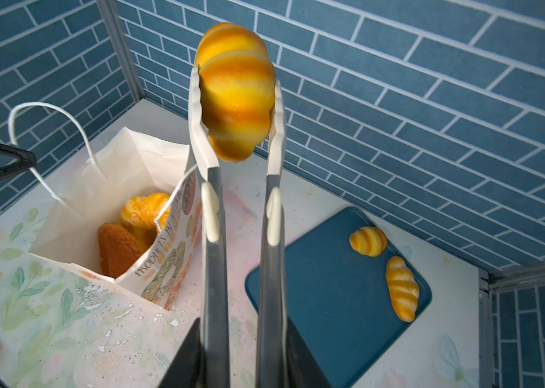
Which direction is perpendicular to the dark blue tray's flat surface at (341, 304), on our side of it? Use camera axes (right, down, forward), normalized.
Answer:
x=0.19, y=-0.53, z=-0.83
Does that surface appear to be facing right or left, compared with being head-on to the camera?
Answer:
Right
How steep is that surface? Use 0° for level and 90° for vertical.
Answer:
0 degrees
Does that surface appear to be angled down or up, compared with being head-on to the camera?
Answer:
Up
